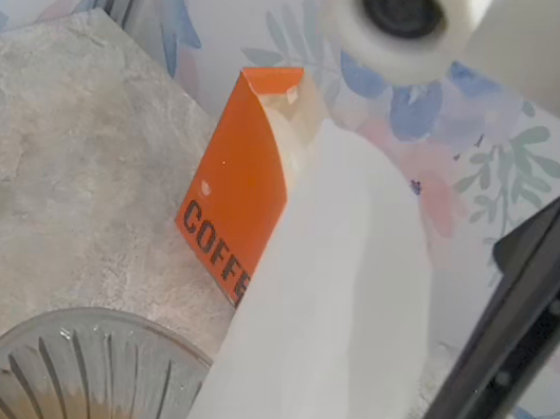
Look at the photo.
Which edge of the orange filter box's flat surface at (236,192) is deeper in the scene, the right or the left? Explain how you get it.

Normal (right, down, forward): x=-0.71, y=0.17, z=-0.69
Result: the left edge

